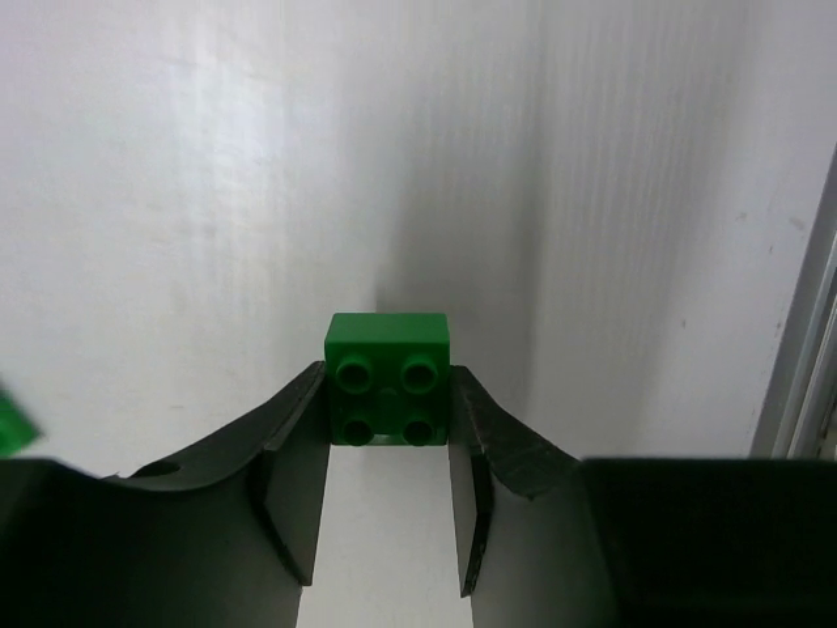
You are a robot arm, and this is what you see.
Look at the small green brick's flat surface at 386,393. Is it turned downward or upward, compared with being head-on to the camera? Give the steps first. Normal (right, down, forward): [0.04, 0.33, -0.94]
Result: down
